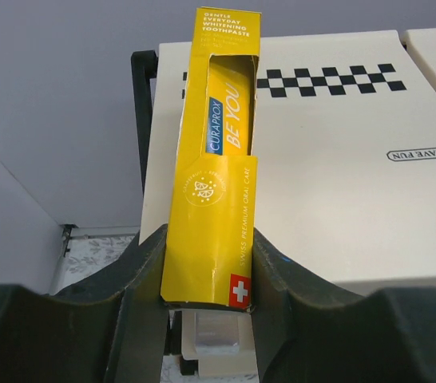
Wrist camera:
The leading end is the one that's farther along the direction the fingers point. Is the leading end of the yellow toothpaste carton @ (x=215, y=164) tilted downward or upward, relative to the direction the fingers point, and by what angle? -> 12 deg upward
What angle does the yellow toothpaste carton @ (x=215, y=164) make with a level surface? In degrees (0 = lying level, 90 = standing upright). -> 7 deg
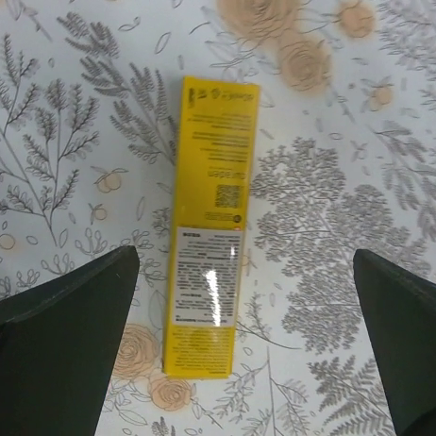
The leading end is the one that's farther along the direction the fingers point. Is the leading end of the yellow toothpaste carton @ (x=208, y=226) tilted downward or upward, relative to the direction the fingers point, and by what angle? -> 52 deg upward
